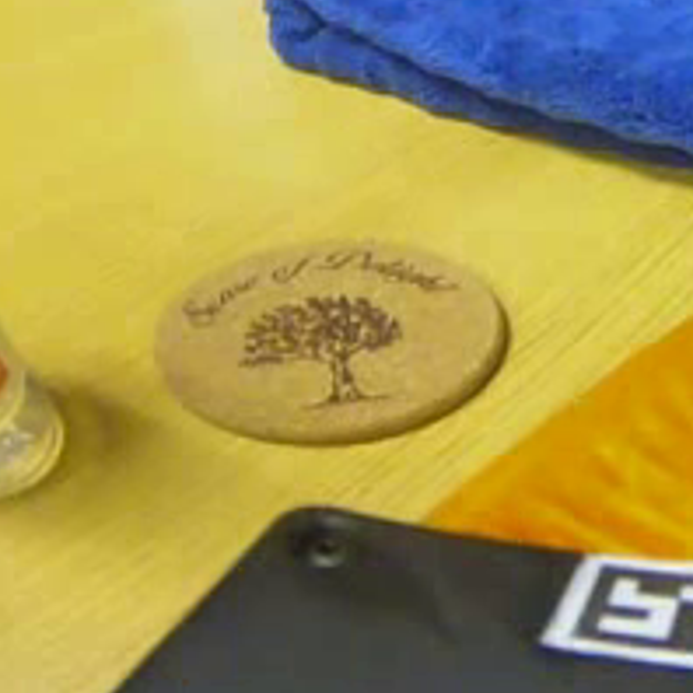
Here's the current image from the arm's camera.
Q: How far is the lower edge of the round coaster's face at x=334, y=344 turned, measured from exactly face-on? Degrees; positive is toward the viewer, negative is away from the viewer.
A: 51
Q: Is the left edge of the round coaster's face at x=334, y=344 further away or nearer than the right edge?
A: further away
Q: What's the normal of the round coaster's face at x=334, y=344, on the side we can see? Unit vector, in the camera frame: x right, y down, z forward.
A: (-0.24, -0.75, -0.61)
